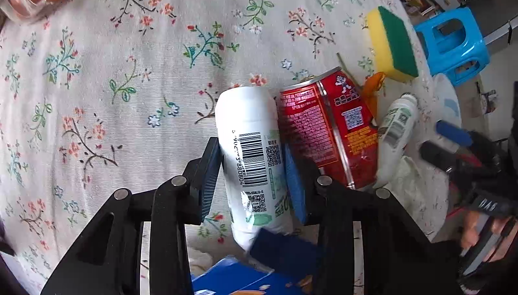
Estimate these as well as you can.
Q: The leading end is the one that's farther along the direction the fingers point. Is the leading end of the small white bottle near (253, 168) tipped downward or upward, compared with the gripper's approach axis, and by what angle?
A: 64 deg up
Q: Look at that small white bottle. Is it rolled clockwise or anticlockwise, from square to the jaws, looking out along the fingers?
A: Anticlockwise
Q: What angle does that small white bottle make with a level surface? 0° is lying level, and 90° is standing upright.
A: 2 deg
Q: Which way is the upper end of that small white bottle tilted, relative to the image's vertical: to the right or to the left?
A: Left
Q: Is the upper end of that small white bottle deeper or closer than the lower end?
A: Closer
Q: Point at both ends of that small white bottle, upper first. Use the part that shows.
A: (241, 86) and (265, 247)
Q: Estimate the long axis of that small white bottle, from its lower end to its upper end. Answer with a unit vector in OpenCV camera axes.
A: [-0.14, -0.99, -0.09]
